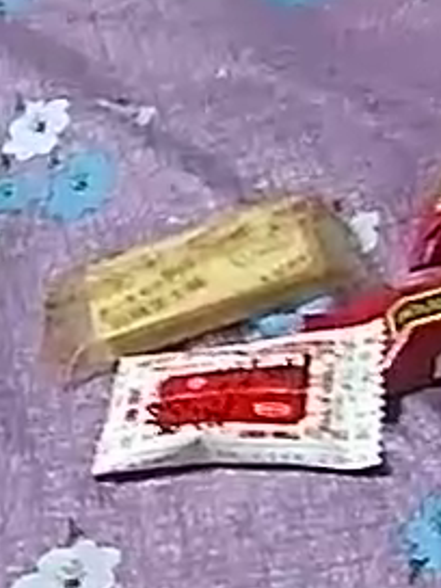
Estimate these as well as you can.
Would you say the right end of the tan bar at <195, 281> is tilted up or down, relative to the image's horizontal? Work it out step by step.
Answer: Ends: right <353, 223>; left <36, 339>
Result: Up
